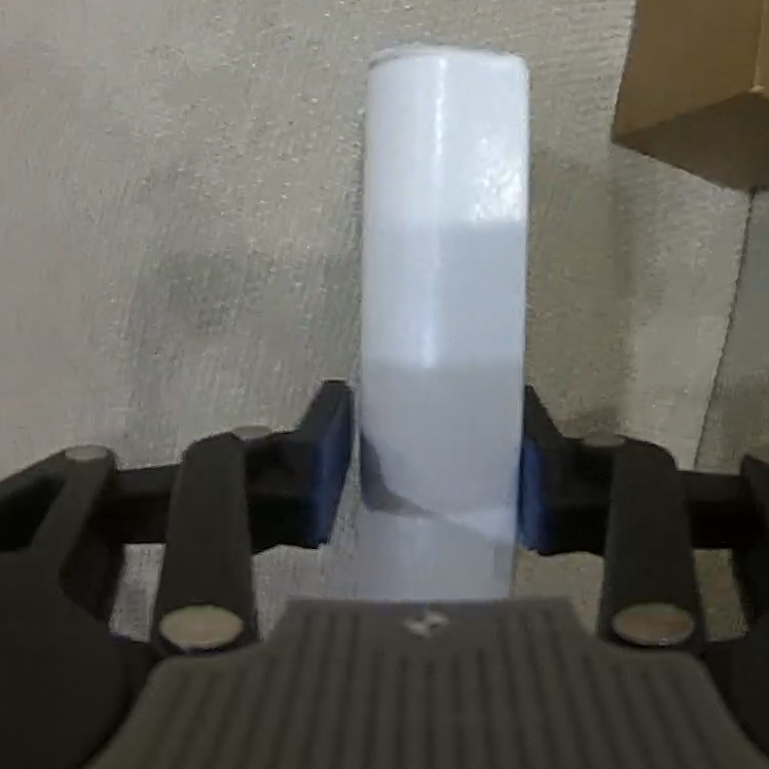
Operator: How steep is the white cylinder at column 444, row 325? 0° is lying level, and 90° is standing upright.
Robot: 3 degrees
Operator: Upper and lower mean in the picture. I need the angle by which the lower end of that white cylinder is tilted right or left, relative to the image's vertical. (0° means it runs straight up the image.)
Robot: Left by 2 degrees
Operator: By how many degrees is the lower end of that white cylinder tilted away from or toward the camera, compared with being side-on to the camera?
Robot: Away from the camera by 4 degrees
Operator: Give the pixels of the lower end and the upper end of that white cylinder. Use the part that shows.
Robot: column 437, row 601 and column 452, row 47
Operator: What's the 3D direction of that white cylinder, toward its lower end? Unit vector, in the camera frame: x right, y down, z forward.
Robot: [-0.02, 0.99, 0.14]
